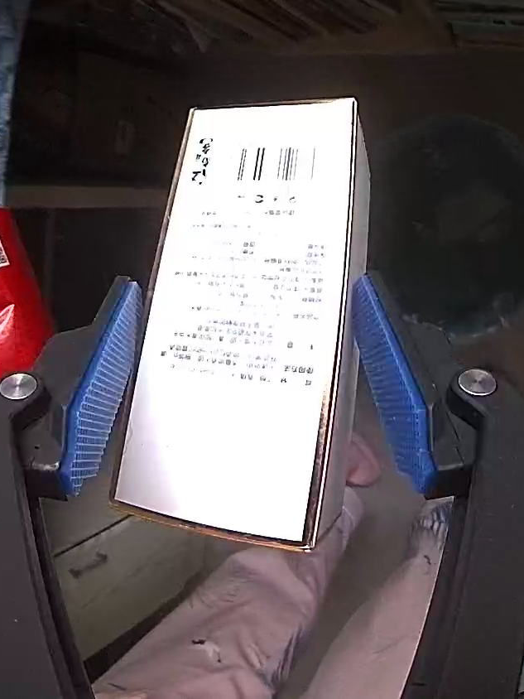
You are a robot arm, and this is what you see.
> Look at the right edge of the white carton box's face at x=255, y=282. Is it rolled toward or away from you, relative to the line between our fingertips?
Toward.
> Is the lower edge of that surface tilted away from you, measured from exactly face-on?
No.
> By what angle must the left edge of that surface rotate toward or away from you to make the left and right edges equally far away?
Turn it 16 degrees toward me.
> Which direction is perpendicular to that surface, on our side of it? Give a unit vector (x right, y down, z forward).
[-0.25, -0.16, -0.95]
